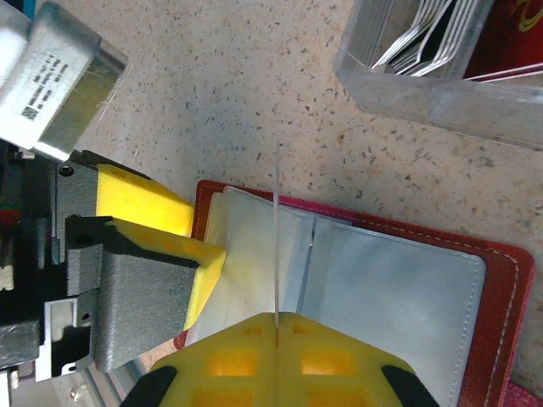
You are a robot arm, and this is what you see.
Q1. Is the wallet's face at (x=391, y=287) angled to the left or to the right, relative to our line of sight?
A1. Left

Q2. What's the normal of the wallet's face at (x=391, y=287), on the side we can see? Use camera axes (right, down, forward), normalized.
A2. [-0.62, -0.05, -0.79]

